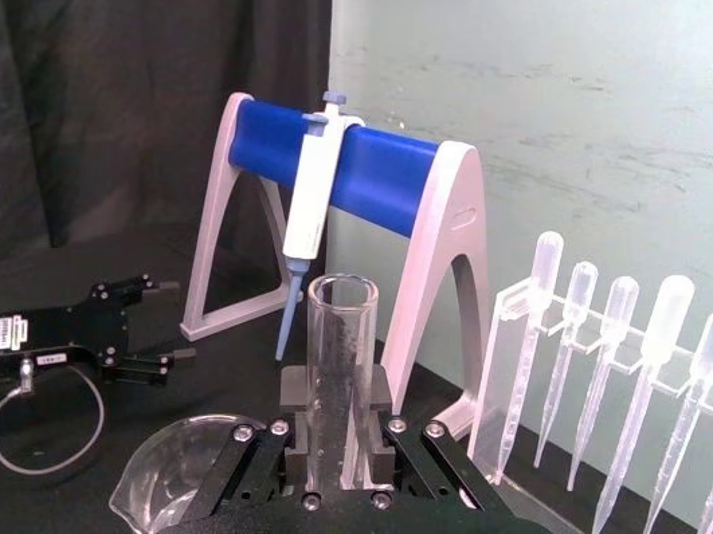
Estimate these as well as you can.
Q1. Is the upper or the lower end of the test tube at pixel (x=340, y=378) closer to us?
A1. Upper

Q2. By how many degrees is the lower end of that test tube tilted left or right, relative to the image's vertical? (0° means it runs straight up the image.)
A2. Left by 1 deg

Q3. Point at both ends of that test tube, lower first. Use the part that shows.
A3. (x=338, y=493) and (x=341, y=275)

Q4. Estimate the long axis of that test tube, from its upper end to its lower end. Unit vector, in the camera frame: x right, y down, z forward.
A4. [-0.02, 0.94, 0.34]

